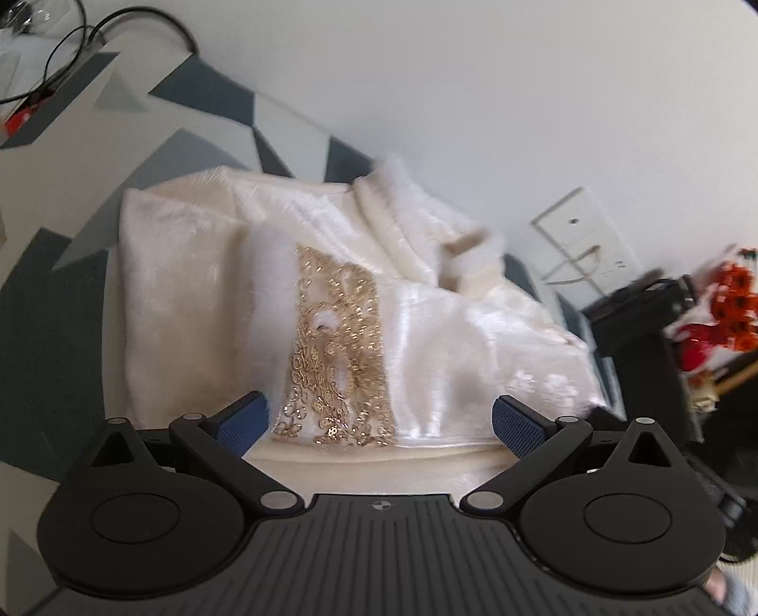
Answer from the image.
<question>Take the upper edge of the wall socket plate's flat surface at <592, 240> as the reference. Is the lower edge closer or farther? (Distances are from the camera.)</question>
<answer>Farther.</answer>
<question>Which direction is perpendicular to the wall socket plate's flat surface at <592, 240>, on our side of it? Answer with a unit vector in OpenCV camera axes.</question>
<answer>[0.01, 0.81, -0.58]</answer>
